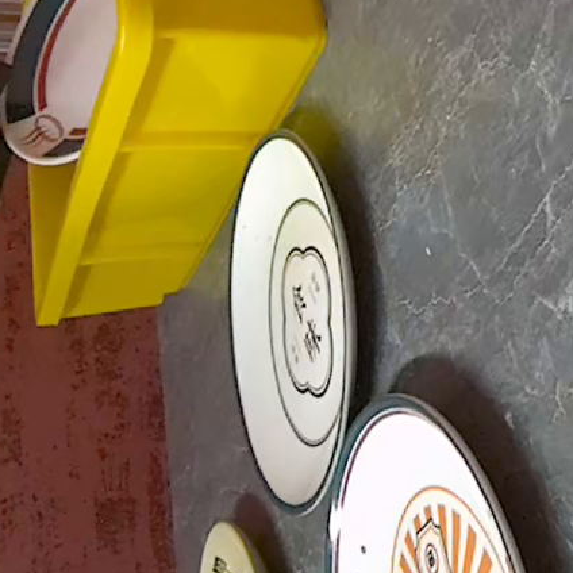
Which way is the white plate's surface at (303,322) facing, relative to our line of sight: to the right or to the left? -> to the left
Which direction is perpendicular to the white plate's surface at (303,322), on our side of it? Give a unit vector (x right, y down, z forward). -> [-0.94, 0.07, -0.34]
